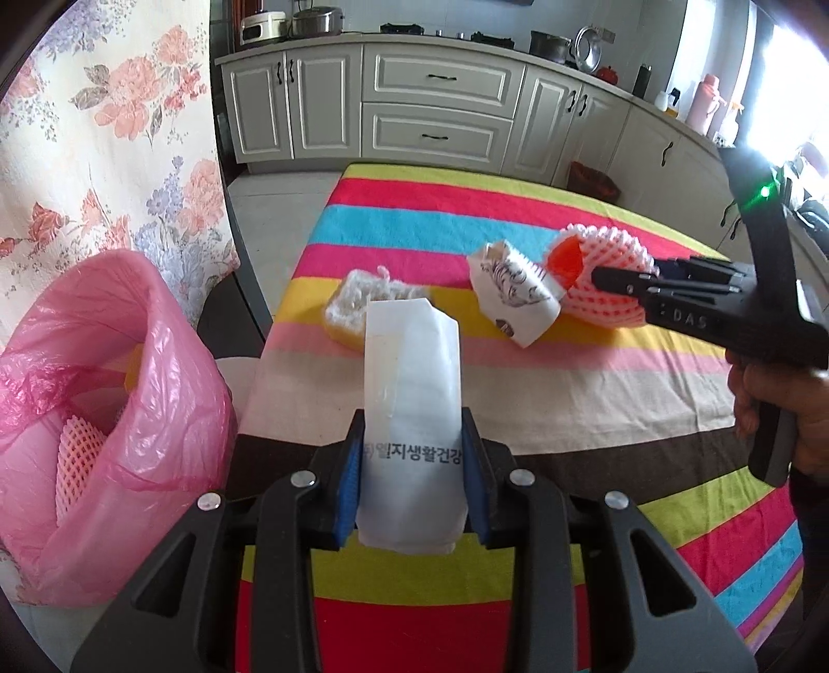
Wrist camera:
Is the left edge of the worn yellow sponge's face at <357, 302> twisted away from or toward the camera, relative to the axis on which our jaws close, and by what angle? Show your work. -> Normal (right, down, forward): x=0.07, y=-0.47, z=-0.88
Line between the fingertips: x=1.00, y=0.01, z=0.02
Result: 3° toward
